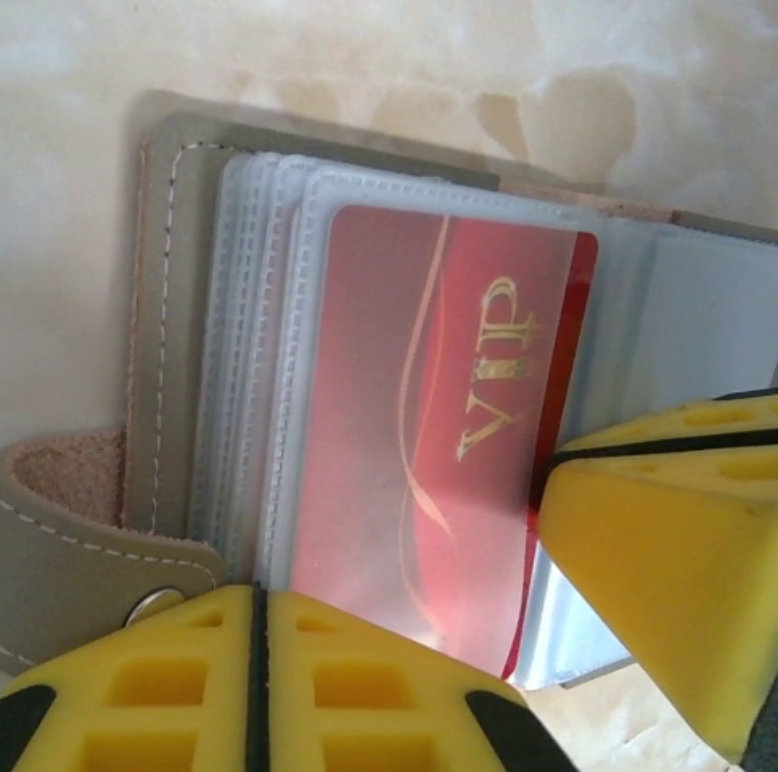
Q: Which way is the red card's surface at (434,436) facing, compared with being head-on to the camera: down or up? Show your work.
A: Normal (right, down, forward): (0.64, 0.21, -0.74)
Result: down
